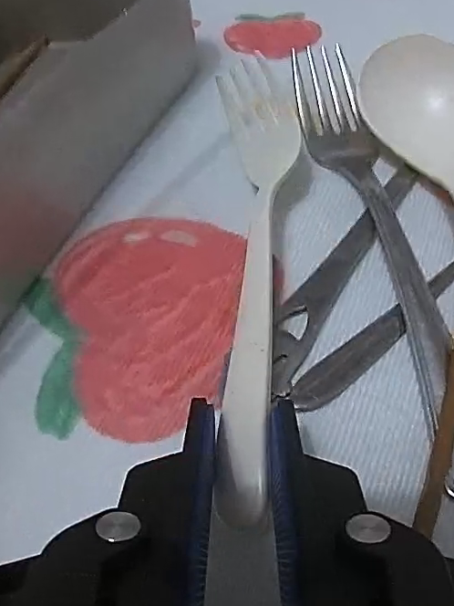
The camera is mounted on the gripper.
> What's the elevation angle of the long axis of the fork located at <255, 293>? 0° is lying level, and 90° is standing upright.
5°
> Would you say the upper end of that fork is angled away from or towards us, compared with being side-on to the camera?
away
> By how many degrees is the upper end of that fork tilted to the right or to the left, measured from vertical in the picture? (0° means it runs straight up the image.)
right by 5°
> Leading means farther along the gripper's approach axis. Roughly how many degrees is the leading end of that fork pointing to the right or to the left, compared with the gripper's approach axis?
right by 5°
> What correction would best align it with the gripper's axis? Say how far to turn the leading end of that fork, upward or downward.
turn it down by 33°
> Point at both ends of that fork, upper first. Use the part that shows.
<273, 59> and <235, 527>
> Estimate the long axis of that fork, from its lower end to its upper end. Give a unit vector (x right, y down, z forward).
[0.09, -0.77, 0.64]
